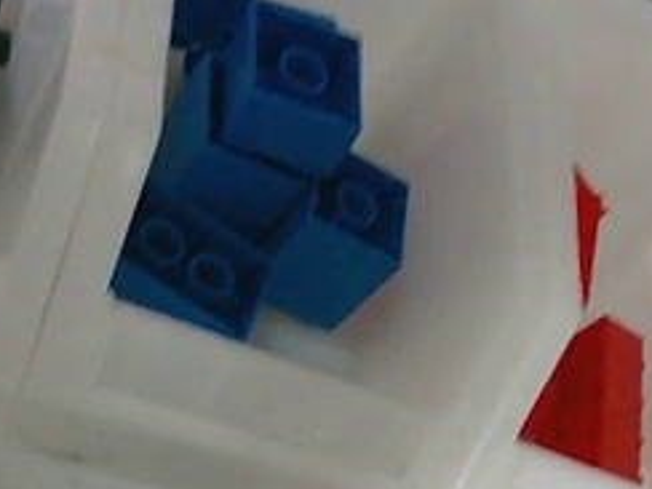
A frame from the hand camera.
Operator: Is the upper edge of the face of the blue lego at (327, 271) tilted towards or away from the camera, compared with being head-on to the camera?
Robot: towards the camera
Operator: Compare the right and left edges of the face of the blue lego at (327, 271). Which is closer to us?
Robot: the right edge
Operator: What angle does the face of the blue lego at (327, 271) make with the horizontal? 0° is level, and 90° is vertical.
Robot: 89 deg
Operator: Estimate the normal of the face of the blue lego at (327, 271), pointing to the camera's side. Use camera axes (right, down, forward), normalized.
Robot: [-0.10, 0.73, -0.68]
